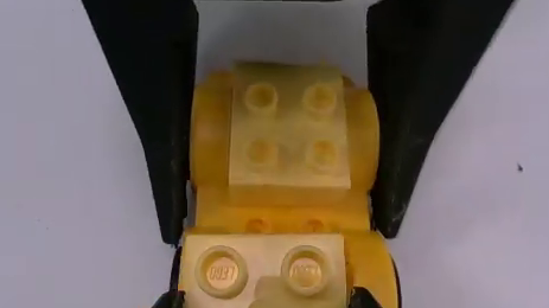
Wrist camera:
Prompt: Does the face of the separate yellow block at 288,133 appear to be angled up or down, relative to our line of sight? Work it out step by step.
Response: Normal (right, down, forward): (0.04, -0.32, -0.95)
Result: Up.

